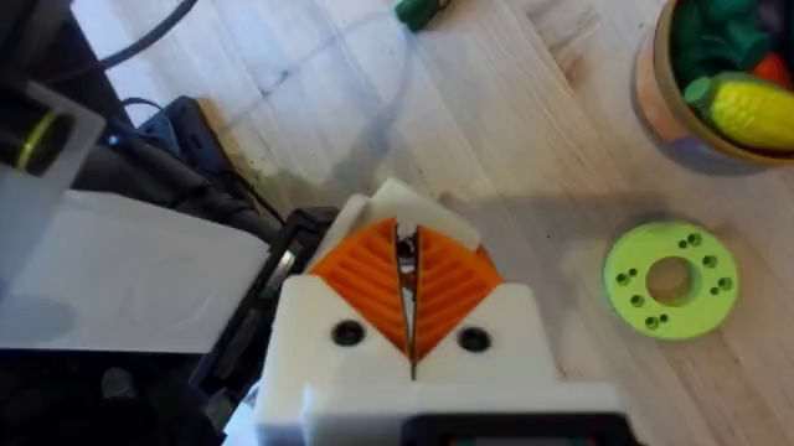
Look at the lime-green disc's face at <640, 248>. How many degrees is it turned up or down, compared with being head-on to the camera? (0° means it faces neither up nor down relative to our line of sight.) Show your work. Normal (right, down, forward): x=-0.22, y=0.06, z=-0.97
Result: down by 6 degrees
